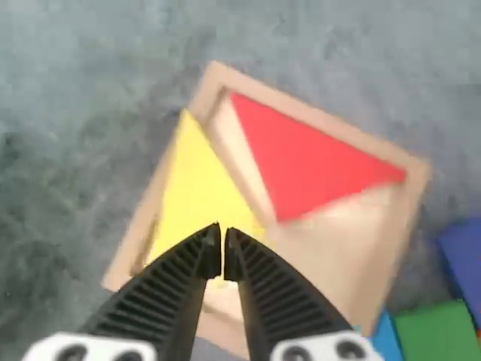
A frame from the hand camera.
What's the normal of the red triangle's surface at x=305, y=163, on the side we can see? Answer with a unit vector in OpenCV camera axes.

[0.01, -0.18, -0.98]

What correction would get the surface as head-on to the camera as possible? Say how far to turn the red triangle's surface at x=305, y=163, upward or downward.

turn it 13 deg down

